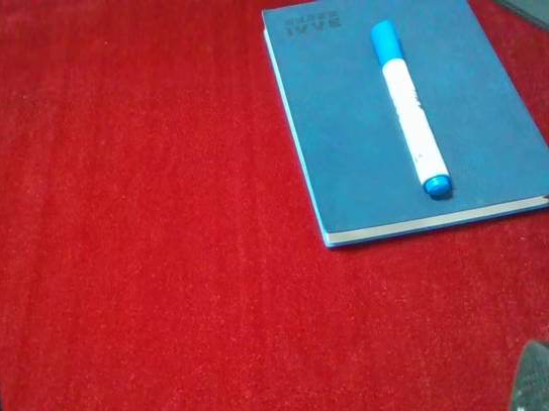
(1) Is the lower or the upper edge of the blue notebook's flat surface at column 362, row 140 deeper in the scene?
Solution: the upper edge
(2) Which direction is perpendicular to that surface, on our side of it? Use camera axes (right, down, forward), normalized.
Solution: [-0.01, -0.52, -0.85]
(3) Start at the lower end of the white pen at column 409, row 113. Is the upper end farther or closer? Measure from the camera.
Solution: farther
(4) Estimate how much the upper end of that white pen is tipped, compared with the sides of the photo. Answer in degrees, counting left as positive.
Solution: 20
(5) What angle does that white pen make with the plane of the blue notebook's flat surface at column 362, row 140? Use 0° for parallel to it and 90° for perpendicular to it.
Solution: 1 degree
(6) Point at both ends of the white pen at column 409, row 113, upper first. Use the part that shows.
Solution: column 377, row 23 and column 441, row 199
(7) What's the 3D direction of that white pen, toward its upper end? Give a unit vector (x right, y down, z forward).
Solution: [-0.18, -0.83, 0.53]
